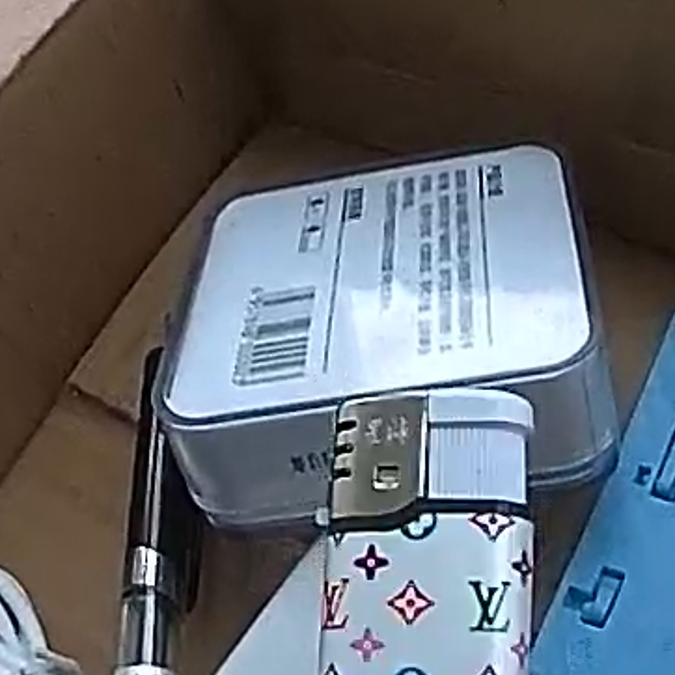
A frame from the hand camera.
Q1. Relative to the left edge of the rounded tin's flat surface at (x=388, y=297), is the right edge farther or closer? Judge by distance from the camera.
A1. Closer.

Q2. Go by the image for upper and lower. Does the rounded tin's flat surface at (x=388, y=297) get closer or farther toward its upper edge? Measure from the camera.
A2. Farther.

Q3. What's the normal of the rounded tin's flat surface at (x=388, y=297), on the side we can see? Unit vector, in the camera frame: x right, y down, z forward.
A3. [-0.27, -0.74, -0.62]

